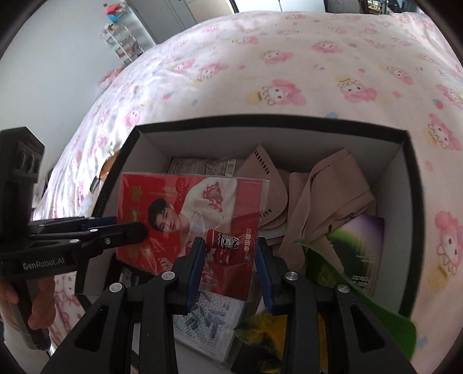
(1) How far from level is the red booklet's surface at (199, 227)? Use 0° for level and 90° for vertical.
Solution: 16°.
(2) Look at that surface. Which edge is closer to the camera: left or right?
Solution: Right.
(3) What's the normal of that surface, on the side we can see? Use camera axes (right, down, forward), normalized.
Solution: (-0.29, -0.14, -0.95)
